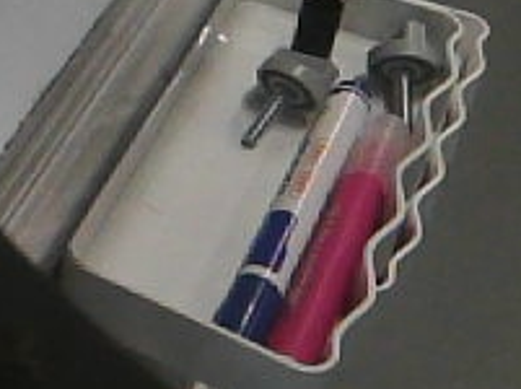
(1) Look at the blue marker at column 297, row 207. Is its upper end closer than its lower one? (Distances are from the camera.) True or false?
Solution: false
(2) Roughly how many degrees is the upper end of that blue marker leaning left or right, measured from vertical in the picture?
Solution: right by 26 degrees
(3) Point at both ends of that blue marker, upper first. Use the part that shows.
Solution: column 358, row 80 and column 237, row 335
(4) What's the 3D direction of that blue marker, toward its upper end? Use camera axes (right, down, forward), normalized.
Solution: [0.31, -0.61, 0.73]
